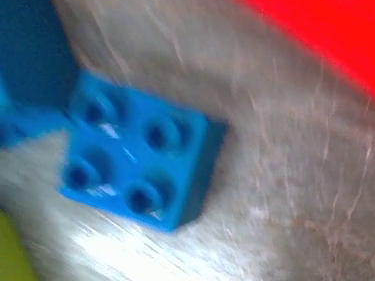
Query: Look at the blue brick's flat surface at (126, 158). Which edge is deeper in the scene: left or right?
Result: the left edge
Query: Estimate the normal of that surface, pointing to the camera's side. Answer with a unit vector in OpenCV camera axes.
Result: x=-0.36, y=-0.02, z=-0.93
